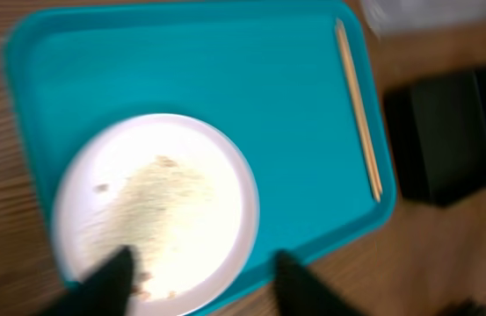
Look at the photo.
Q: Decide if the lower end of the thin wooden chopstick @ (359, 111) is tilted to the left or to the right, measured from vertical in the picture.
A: To the right
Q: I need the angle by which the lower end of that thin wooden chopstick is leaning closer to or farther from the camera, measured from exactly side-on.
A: Farther from the camera by 2°
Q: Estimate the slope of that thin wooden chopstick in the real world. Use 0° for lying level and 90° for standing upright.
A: 1°
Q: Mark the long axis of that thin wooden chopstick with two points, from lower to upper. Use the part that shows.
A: (379, 201) and (337, 19)
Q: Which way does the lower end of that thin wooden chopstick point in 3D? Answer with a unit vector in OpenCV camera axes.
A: x=0.24, y=0.97, z=0.08
